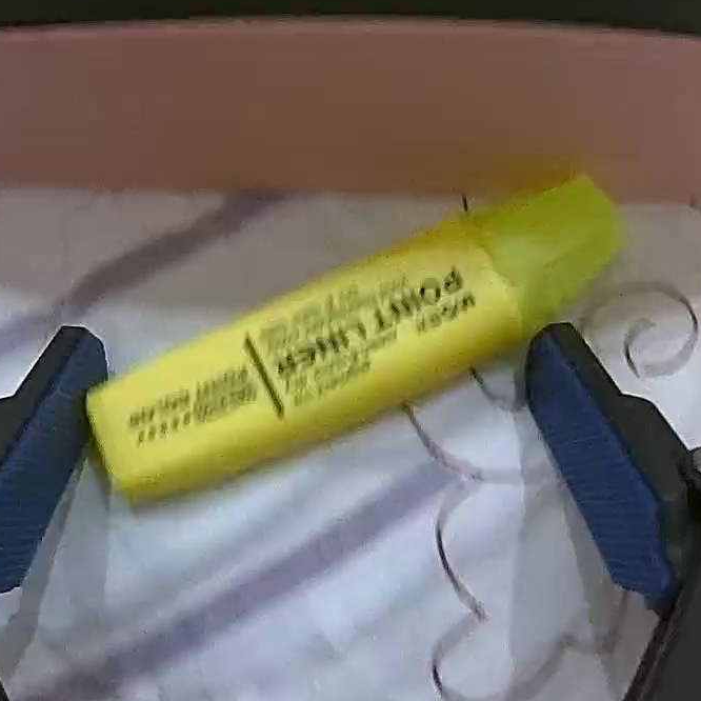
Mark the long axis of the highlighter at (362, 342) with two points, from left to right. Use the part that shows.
(100, 463) and (613, 198)
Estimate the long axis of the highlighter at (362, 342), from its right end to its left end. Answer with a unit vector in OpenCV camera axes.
(-0.88, 0.46, -0.13)
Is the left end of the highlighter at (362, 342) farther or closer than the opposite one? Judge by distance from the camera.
closer
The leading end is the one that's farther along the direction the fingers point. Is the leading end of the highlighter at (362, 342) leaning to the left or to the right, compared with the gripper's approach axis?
right
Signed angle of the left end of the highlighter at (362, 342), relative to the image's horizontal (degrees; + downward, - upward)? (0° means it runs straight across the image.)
27
